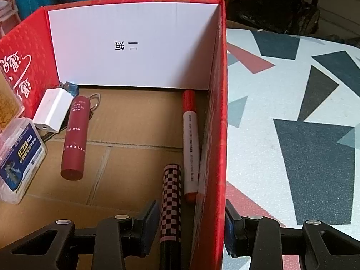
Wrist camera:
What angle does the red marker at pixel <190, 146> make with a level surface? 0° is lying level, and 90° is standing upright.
1°

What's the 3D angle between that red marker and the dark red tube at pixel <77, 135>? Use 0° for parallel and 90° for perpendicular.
7°

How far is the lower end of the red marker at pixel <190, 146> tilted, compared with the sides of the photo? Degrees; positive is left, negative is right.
-2

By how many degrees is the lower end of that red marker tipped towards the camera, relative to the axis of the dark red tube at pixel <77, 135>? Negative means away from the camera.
4

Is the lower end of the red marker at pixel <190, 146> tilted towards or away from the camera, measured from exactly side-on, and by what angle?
45° towards the camera

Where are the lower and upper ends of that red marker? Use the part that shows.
<192, 202> and <188, 89>

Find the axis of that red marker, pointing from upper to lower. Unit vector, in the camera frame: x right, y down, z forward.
[0.00, 0.71, -0.70]

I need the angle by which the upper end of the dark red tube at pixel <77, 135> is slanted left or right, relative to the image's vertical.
10° right

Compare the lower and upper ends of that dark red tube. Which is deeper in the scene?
the upper end

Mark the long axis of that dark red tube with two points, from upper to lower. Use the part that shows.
<86, 90> and <69, 180>

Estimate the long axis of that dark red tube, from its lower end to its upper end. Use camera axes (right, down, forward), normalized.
[-0.11, -0.75, 0.65]

